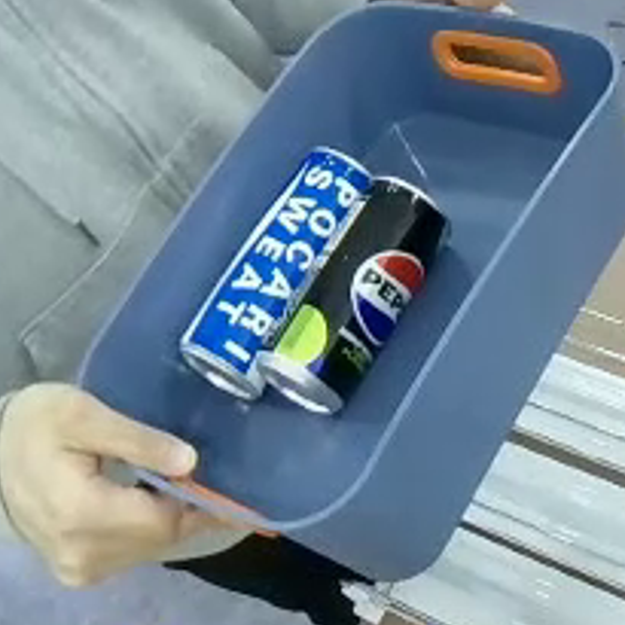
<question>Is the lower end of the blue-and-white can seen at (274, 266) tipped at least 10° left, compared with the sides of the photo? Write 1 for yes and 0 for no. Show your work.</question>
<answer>Ends: lower (205, 379); upper (347, 156)
Result: 1</answer>
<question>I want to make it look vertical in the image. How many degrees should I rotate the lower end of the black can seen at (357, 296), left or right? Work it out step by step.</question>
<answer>Ends: lower (292, 401); upper (424, 193)
Result: Turn it right by 32°.</answer>
